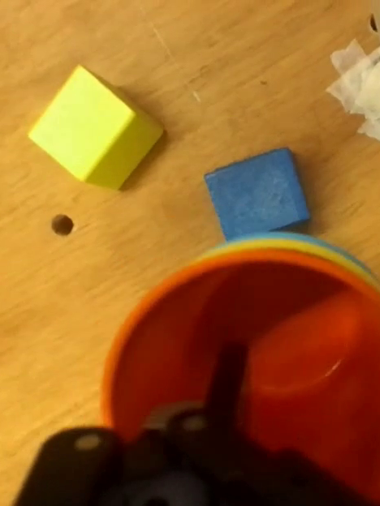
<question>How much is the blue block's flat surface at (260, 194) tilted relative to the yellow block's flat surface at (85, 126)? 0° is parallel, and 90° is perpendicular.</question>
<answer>1 degree.</answer>
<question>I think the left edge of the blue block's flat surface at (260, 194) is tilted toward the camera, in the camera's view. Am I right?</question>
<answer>No.</answer>
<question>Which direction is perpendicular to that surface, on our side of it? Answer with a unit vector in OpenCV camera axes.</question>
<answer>x=-0.28, y=0.09, z=-0.96</answer>
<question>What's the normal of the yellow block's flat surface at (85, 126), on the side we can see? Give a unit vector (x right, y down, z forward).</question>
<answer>x=-0.26, y=0.09, z=-0.96</answer>
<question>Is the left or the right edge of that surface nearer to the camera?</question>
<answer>The right edge.</answer>
